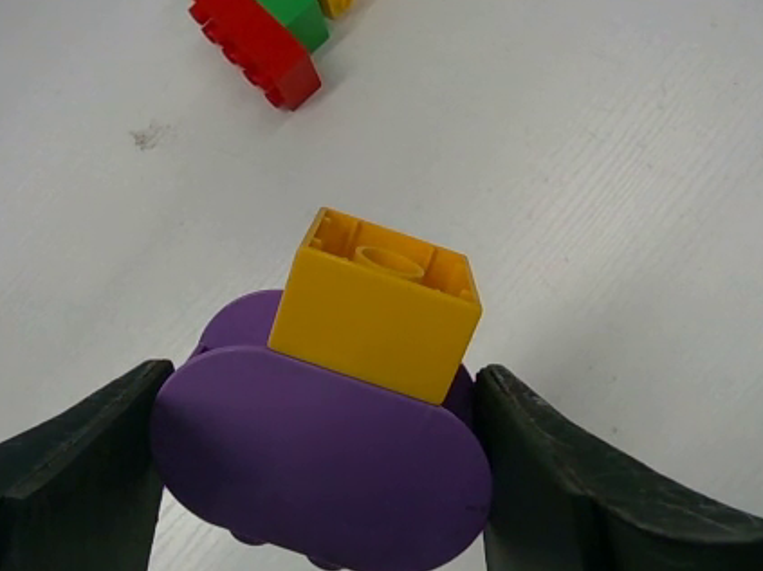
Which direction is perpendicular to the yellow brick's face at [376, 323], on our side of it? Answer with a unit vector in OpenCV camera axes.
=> x=-0.06, y=0.28, z=-0.96
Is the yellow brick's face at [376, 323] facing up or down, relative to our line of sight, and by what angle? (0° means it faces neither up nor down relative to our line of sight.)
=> 19 deg down
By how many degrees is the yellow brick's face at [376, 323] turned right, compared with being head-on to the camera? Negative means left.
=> -4
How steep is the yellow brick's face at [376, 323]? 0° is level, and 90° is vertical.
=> 28 deg
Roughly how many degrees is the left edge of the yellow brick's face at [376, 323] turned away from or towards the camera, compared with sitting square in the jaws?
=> 6 deg away
